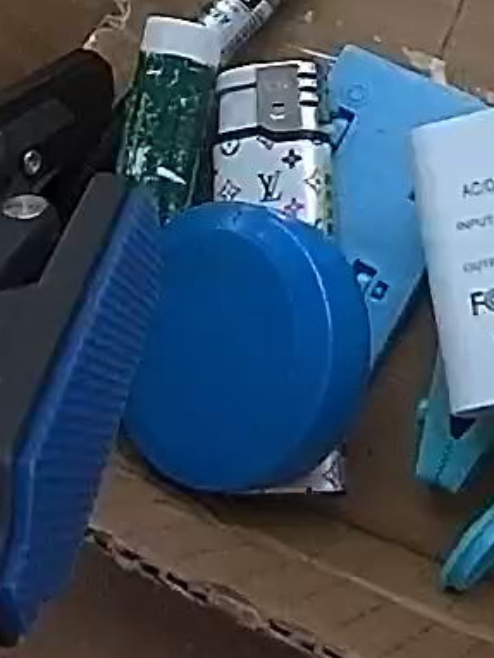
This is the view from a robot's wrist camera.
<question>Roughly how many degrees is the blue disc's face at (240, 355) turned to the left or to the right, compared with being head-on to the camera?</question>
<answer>to the left by 26°</answer>
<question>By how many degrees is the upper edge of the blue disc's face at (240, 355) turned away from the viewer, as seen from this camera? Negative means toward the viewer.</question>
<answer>2</answer>
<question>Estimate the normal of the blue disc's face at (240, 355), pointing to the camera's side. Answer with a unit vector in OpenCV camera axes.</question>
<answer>[-0.43, -0.06, -0.90]</answer>
